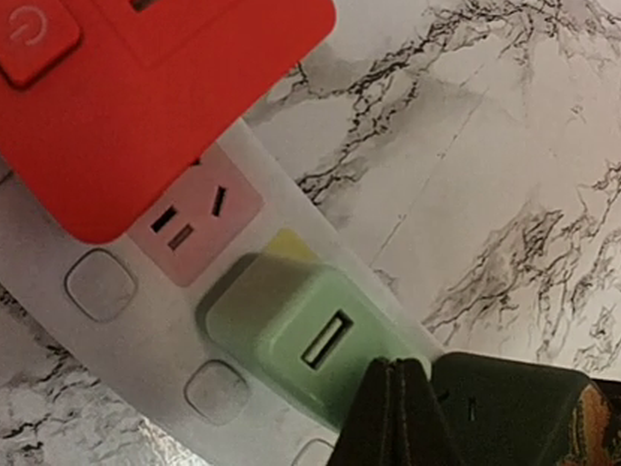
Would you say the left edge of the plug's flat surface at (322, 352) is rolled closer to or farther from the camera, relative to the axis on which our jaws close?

closer to the camera

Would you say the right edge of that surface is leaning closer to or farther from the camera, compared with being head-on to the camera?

farther from the camera

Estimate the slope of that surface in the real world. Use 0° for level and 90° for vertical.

3°

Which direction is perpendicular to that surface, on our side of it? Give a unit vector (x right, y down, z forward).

(0.42, 0.02, -0.91)

